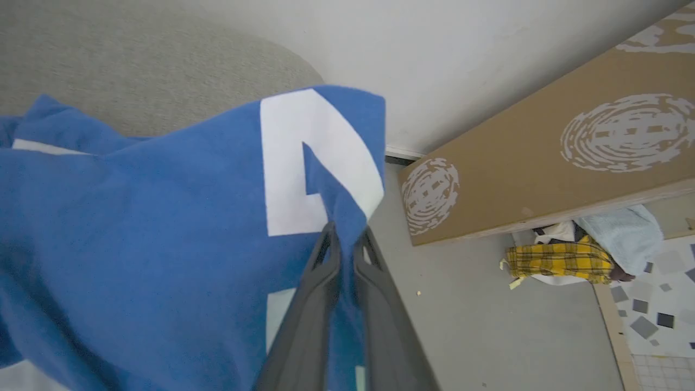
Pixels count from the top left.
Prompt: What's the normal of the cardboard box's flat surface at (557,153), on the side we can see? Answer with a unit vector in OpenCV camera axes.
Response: x=-0.90, y=-0.04, z=-0.44

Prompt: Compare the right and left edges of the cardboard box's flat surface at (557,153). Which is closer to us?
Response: right

